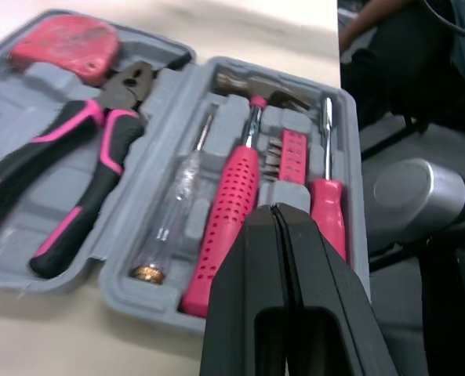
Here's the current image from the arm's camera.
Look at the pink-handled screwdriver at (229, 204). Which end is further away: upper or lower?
Upper.
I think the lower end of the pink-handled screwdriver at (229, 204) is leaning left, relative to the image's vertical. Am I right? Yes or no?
Yes.
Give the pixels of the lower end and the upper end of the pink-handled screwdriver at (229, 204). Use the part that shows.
(191, 315) and (265, 99)
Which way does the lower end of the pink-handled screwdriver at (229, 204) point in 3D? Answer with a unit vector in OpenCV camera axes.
(-0.25, 0.73, -0.64)
